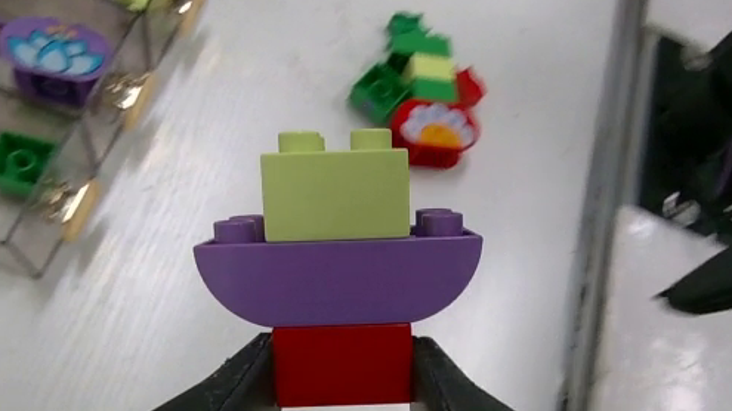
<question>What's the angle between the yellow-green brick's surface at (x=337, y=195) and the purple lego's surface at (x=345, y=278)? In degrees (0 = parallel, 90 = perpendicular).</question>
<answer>3 deg.</answer>
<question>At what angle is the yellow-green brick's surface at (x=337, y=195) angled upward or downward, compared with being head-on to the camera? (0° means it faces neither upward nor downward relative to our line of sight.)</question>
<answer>Downward by 3 deg.</answer>
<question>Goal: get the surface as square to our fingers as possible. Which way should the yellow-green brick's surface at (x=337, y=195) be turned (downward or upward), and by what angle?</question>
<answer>Turn it downward by 39 deg.</answer>
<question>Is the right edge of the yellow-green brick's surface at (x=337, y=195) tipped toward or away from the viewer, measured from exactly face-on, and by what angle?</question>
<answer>Toward the viewer by 3 deg.</answer>
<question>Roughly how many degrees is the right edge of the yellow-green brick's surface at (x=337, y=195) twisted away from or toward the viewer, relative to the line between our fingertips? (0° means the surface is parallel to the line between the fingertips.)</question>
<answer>0 deg.</answer>
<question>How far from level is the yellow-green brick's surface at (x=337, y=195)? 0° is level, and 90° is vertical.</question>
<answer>32 deg.</answer>
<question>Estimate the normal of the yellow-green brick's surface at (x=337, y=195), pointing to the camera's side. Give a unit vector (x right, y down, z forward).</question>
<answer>x=0.00, y=0.07, z=-1.00</answer>
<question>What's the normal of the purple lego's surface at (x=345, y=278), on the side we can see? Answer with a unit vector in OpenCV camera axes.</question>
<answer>x=0.01, y=0.12, z=-0.99</answer>
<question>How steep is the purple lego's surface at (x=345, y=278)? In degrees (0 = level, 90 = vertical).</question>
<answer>34 deg.</answer>
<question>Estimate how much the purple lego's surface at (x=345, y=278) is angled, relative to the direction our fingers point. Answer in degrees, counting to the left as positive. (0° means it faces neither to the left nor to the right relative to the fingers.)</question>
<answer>-1</answer>
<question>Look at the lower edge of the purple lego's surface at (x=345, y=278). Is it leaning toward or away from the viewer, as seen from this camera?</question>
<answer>Away from the viewer.</answer>
